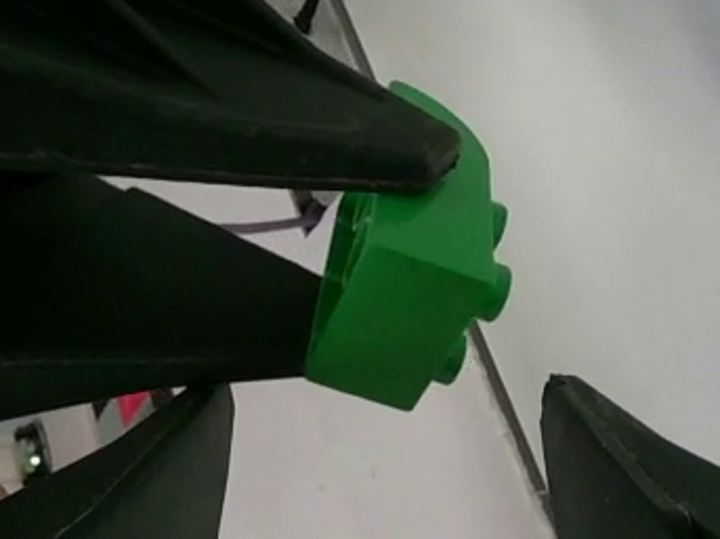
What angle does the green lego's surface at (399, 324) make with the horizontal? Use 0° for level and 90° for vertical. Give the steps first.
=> Normal (right, down, forward): [-0.12, 0.62, -0.77]
Up: [-0.84, 0.13, -0.53]
Result: 54 degrees
